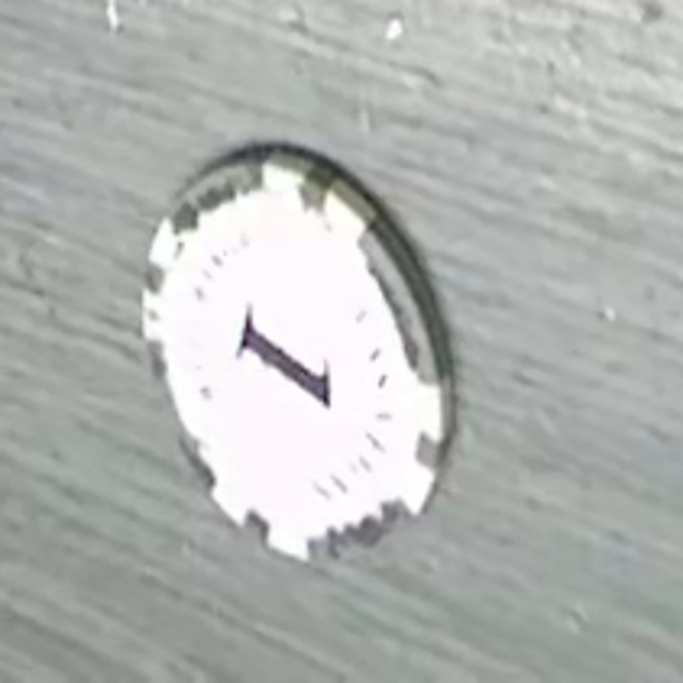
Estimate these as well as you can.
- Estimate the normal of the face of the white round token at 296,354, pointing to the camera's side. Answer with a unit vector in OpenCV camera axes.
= [-0.47, 0.41, -0.78]
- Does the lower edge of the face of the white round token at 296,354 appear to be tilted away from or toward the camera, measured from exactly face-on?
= Away
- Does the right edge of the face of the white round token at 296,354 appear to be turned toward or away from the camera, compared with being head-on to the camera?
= Toward
